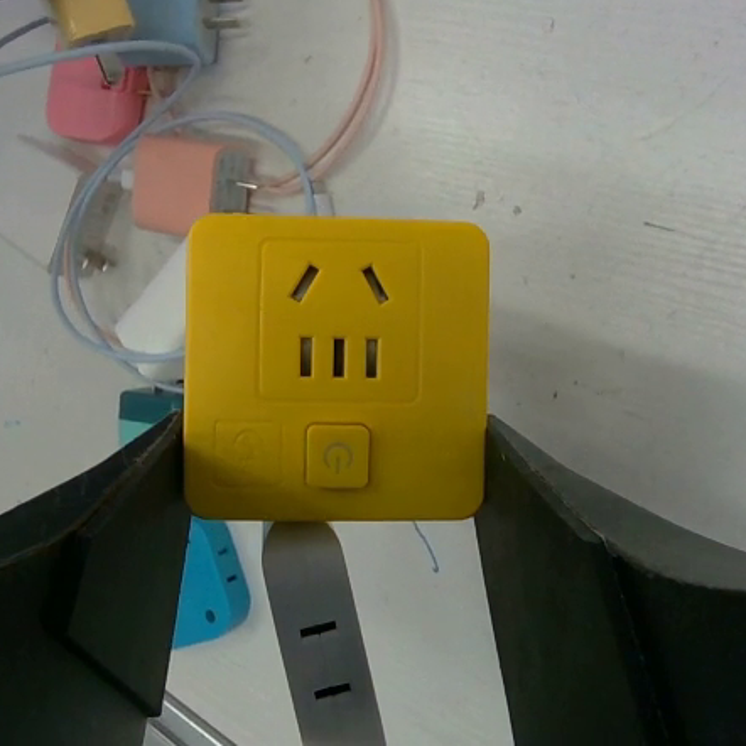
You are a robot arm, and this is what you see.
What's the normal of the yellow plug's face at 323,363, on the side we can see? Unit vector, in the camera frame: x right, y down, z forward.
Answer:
x=0.11, y=0.03, z=-0.99
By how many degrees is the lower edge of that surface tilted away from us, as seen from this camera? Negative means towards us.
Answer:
1
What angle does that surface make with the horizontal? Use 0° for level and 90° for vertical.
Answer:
32°.
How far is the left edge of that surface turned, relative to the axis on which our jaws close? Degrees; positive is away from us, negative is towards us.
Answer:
-4
